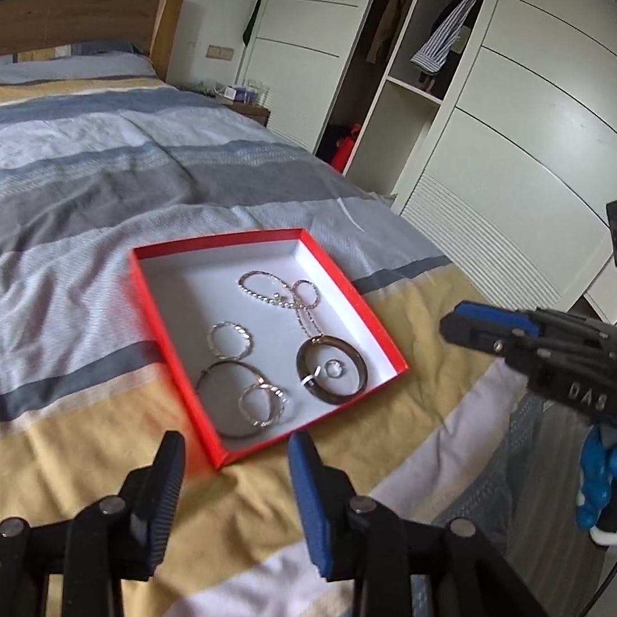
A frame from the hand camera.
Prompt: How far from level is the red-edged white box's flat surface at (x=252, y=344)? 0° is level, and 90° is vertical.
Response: 3°

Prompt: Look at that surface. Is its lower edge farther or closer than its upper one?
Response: closer

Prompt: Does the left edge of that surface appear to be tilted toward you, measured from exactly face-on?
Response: yes

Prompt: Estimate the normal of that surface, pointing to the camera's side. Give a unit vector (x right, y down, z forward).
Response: (0.40, -0.64, -0.65)

